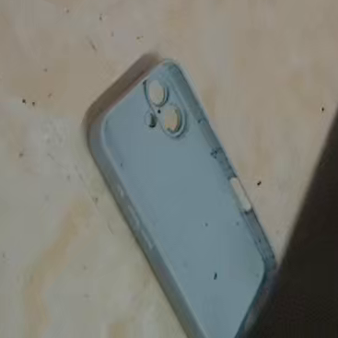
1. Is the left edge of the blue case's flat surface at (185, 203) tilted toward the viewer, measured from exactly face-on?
yes
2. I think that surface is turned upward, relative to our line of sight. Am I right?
yes
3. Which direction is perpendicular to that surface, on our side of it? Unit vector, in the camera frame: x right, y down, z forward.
(0.71, -0.26, -0.66)
